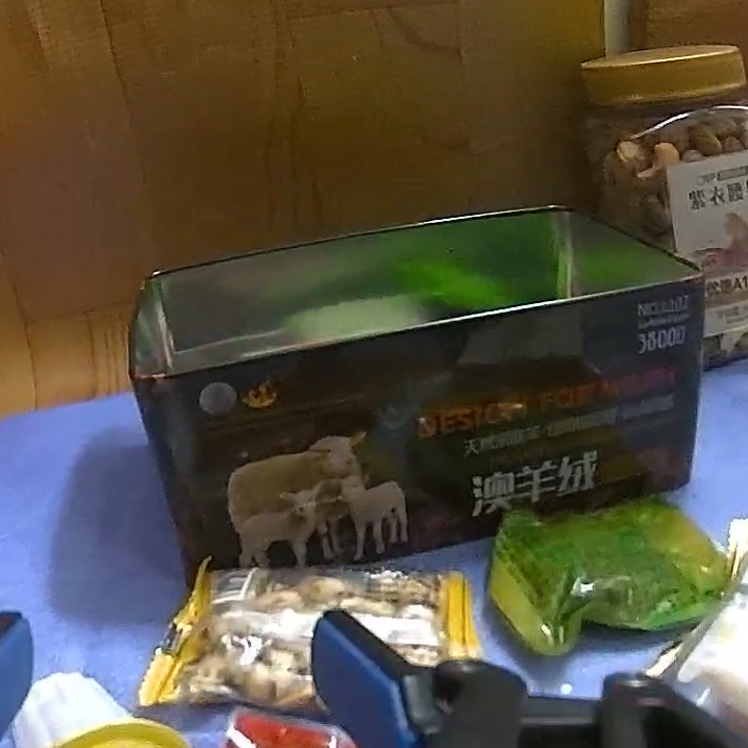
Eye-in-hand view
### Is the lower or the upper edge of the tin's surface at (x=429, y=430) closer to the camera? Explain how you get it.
Normal (right, down, forward): (0.24, 0.37, -0.90)
Result: the upper edge

